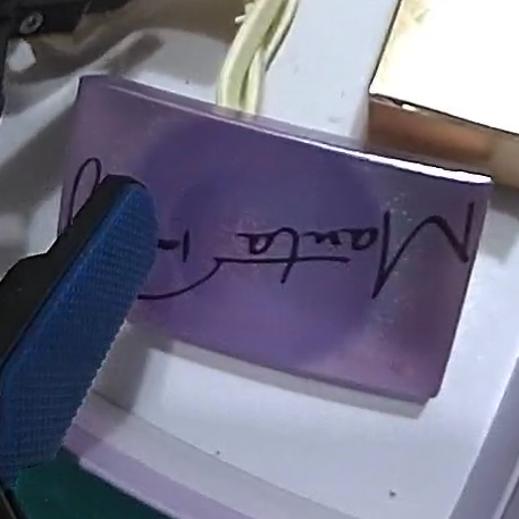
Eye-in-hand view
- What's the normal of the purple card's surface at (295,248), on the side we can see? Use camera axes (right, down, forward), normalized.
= x=-0.22, y=0.26, z=-0.94
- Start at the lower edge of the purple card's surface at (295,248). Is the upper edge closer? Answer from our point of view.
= yes
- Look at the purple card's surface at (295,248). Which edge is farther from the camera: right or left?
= the left edge
